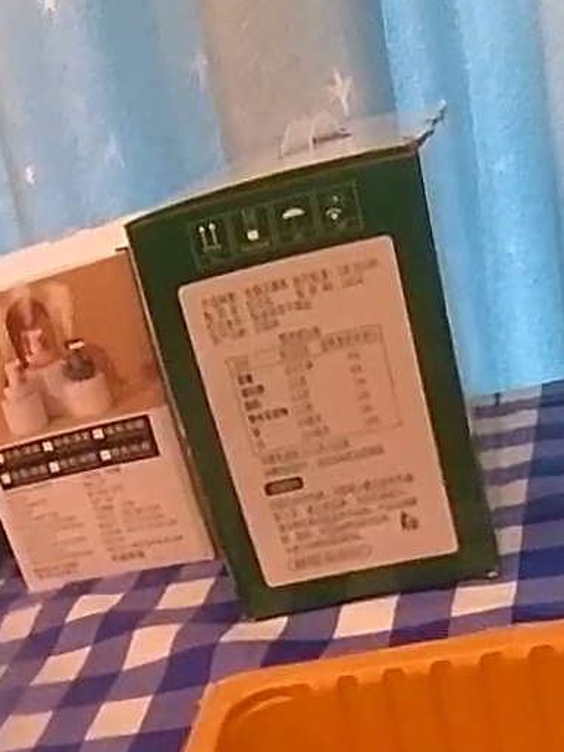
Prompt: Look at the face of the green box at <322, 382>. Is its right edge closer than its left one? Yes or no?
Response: yes

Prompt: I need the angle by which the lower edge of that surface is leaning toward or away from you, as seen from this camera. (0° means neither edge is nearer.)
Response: 19 degrees away from me

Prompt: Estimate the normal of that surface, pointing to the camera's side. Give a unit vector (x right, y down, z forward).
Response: (-0.18, 0.31, -0.93)

